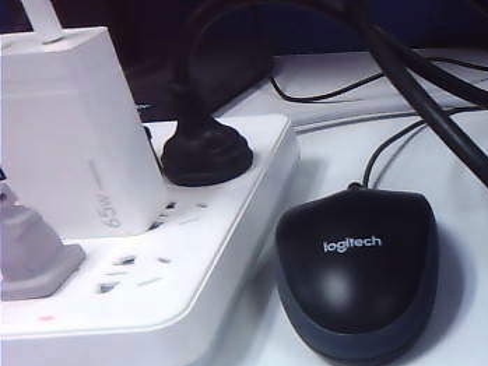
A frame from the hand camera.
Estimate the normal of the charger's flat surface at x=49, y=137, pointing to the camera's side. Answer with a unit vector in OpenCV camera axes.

x=-0.21, y=0.42, z=-0.88

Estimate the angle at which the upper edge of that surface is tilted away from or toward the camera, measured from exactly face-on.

Toward the camera by 25 deg.

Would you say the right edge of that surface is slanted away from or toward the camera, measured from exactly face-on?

Toward the camera.

